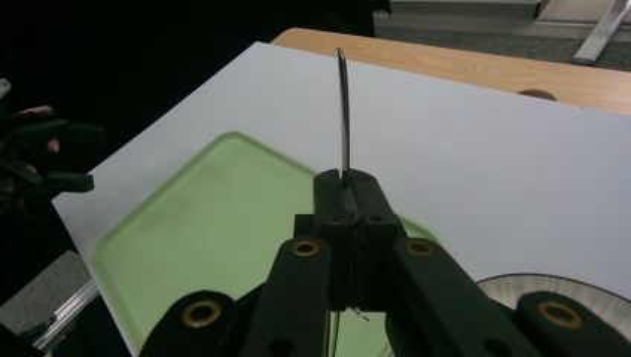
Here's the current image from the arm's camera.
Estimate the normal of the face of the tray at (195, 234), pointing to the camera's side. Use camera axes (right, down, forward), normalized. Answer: x=-0.29, y=-0.60, z=-0.74
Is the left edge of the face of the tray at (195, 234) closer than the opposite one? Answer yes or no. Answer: No.
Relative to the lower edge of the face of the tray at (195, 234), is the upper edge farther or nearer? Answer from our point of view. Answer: Farther.
